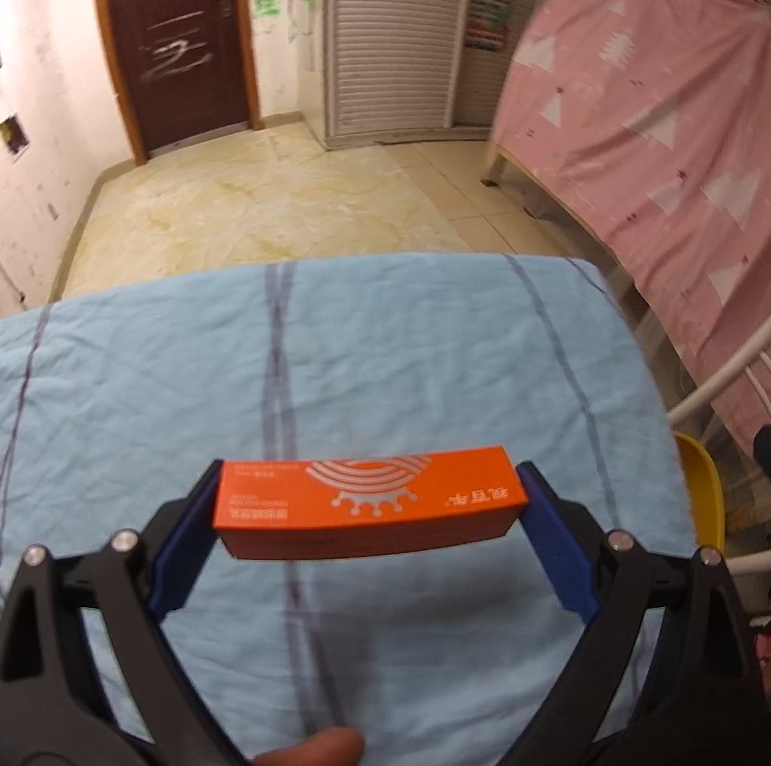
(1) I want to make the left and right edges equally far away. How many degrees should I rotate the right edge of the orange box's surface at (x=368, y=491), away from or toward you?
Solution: turn it toward me by 4°
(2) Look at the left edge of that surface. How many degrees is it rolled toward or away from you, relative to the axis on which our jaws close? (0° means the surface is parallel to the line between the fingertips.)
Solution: toward by 3°
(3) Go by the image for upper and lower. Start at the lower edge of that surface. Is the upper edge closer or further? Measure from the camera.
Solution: further
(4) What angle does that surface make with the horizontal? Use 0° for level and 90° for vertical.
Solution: 19°
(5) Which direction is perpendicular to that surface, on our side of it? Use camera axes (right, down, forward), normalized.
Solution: [0.09, -0.73, -0.67]
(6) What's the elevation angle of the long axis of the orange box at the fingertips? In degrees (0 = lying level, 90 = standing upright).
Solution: 3°
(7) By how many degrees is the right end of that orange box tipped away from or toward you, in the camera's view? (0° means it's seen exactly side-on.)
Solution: away by 7°
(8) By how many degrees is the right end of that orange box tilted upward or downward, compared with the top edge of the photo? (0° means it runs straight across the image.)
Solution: up by 4°
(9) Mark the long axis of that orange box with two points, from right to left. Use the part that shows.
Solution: (x=525, y=488) and (x=212, y=511)
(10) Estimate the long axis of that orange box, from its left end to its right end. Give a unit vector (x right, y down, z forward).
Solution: [0.99, -0.04, 0.17]
